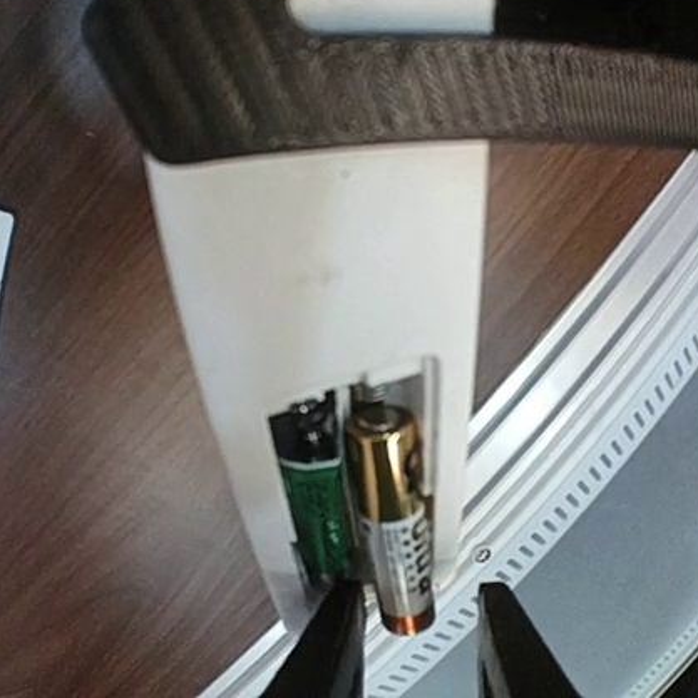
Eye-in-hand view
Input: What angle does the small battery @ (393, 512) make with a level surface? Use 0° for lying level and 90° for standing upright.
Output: 2°.
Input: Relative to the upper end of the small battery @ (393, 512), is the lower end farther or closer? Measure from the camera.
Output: Farther.
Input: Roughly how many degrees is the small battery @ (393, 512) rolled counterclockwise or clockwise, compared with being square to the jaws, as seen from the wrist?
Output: 5° CCW.
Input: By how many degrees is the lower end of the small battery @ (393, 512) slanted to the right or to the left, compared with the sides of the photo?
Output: 8° right.
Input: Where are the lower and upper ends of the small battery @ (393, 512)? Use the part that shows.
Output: (412, 635) and (376, 389)
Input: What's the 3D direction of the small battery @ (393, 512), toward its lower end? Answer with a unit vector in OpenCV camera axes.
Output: (0.13, 0.90, 0.42)
